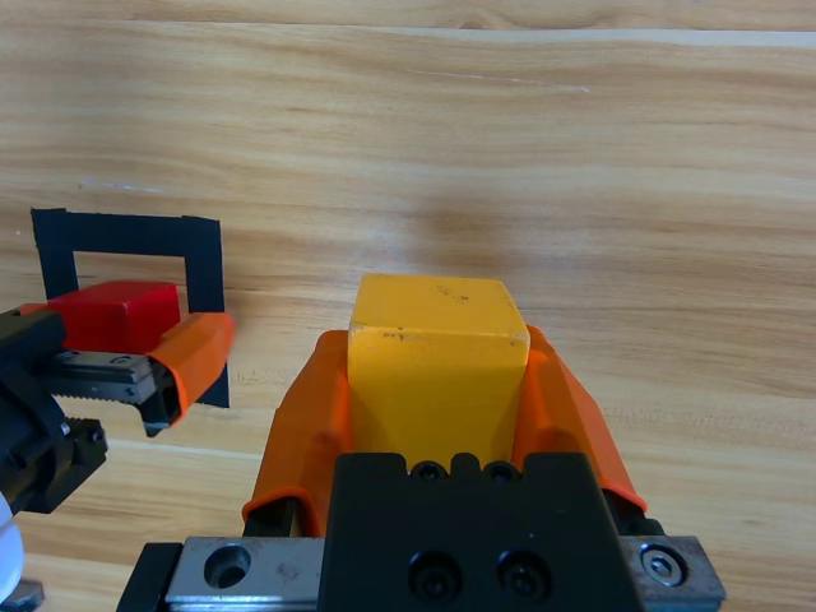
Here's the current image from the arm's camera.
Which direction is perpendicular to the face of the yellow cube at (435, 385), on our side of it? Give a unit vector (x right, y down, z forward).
x=0.00, y=0.35, z=-0.94
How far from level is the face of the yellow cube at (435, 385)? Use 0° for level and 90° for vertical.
8°
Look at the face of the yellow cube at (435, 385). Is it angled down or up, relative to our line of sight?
down
